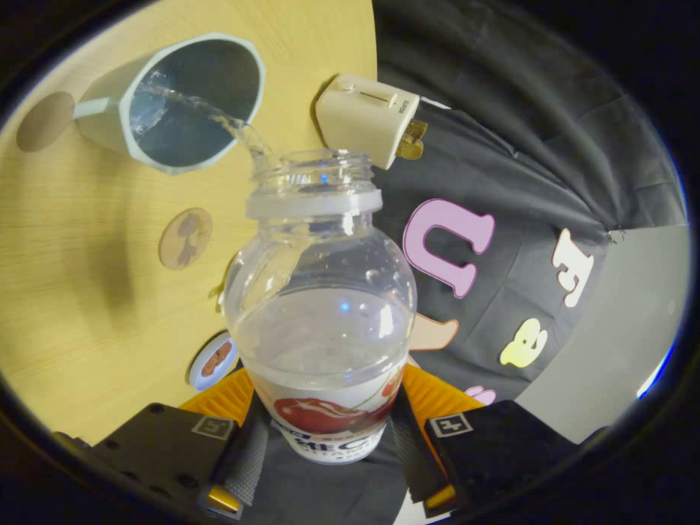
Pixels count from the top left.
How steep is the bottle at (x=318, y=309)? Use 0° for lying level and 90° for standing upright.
31 degrees

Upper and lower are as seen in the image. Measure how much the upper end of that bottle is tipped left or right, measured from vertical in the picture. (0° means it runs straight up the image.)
5 degrees left

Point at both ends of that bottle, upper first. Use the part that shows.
(x=307, y=151) and (x=336, y=464)

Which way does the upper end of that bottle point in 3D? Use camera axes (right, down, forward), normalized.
(-0.06, -1.00, -0.05)

